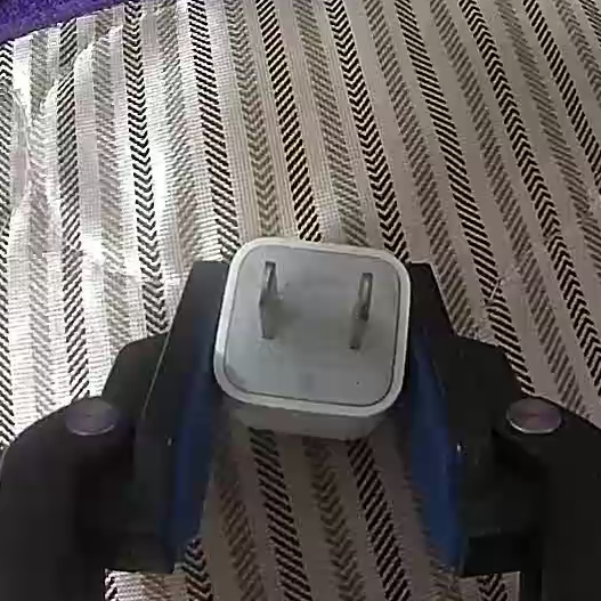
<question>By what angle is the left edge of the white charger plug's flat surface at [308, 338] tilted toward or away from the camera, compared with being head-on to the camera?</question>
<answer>Toward by 3 degrees</answer>
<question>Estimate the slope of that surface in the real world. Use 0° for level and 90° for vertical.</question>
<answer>3 degrees</answer>
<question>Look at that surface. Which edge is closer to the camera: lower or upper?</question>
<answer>Lower</answer>
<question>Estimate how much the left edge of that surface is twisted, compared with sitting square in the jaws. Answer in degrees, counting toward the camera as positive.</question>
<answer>2</answer>
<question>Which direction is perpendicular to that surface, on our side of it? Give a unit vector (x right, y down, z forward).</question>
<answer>x=0.04, y=-0.25, z=-0.97</answer>
